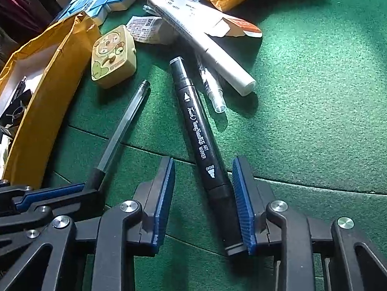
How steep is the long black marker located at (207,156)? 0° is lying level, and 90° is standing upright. 4°
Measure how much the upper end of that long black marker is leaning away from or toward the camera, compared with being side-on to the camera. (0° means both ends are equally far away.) away by 27°
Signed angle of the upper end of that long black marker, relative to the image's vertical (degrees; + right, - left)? -18
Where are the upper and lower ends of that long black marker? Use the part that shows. (176,57) and (238,253)
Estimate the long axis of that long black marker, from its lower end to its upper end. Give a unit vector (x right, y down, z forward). x=-0.25, y=-0.87, z=0.42
